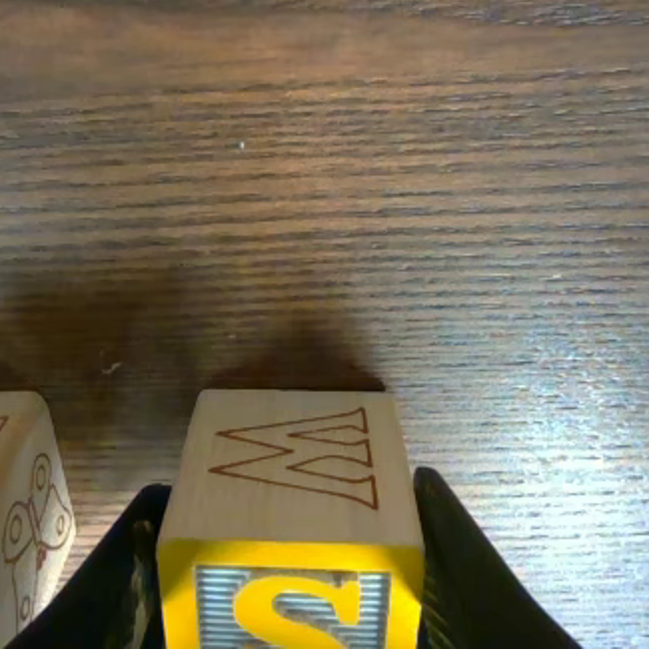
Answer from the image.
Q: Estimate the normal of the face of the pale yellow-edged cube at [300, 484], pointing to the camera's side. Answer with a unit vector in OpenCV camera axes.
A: x=0.04, y=-0.88, z=-0.48
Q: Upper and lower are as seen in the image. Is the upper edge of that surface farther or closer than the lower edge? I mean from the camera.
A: farther
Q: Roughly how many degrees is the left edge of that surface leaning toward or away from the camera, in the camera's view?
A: 2° toward the camera
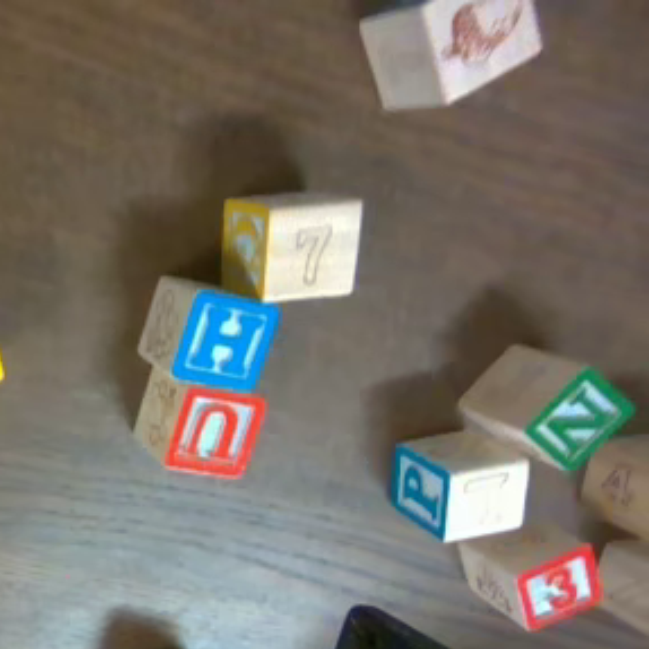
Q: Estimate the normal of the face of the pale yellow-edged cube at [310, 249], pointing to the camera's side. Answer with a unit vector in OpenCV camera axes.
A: x=0.54, y=0.27, z=-0.80
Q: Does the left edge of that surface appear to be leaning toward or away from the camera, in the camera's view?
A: toward the camera
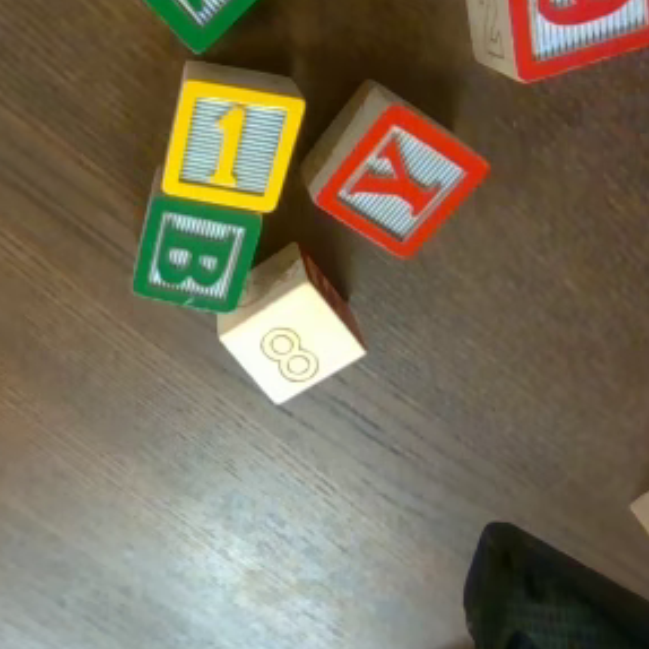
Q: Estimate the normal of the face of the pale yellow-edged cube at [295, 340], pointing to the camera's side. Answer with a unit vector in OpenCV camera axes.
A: x=0.12, y=0.46, z=-0.88
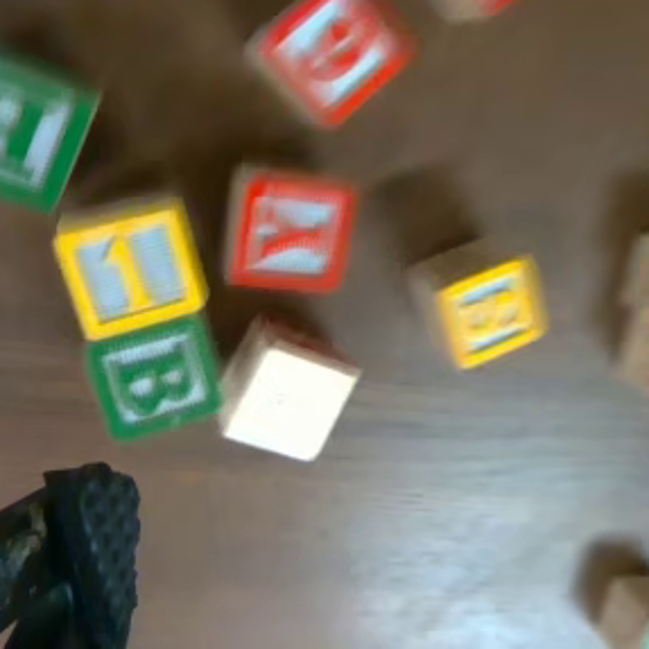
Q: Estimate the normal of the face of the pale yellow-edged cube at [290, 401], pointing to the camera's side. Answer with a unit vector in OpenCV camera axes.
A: x=0.20, y=0.33, z=-0.92
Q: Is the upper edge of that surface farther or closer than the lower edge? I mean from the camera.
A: closer
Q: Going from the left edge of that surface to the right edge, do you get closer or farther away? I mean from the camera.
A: farther away
